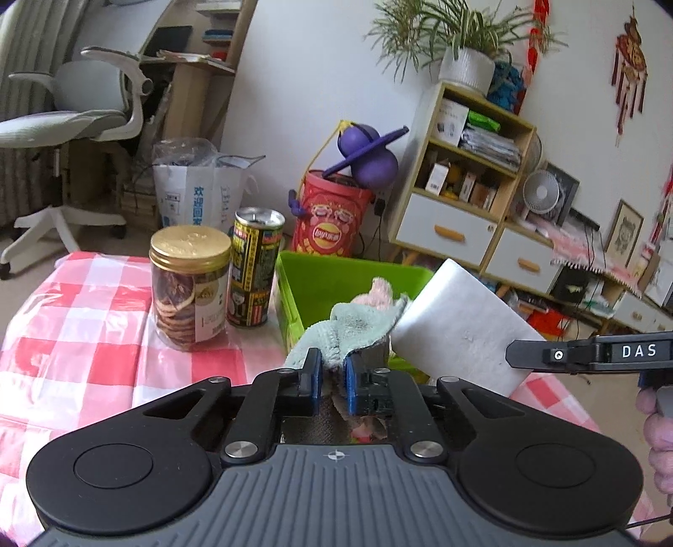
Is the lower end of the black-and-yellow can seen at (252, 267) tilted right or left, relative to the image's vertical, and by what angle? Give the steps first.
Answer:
Ends: lower (245, 326); upper (261, 208)
Result: left by 8 degrees
